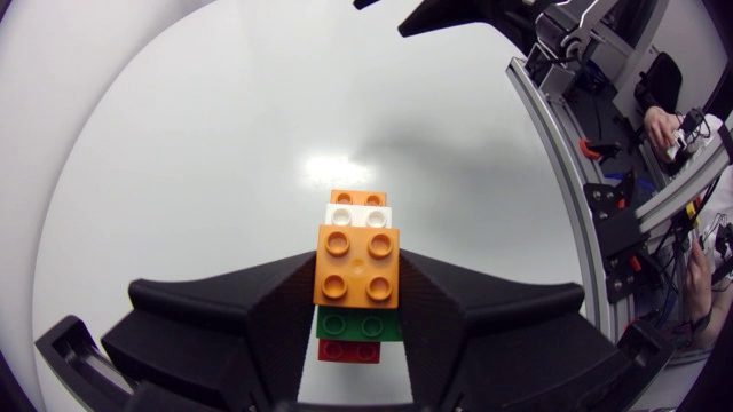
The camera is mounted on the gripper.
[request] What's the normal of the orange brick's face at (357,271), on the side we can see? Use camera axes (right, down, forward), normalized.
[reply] x=0.04, y=-0.36, z=-0.93
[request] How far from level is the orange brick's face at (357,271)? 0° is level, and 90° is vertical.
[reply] 5°
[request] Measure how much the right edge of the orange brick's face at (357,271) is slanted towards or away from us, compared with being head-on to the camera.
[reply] 0°
